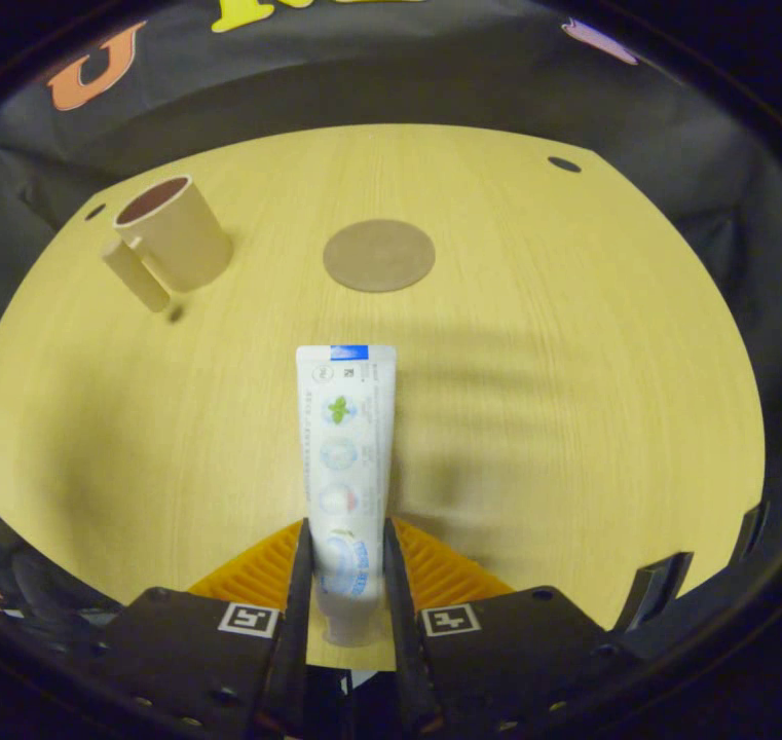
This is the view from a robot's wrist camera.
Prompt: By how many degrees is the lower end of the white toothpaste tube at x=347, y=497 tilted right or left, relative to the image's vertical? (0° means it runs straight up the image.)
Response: 0°.

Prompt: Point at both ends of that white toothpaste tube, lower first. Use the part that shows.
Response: x=349, y=644 and x=346, y=345

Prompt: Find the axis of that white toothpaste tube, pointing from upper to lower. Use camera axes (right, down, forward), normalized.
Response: (0.01, 1.00, -0.07)

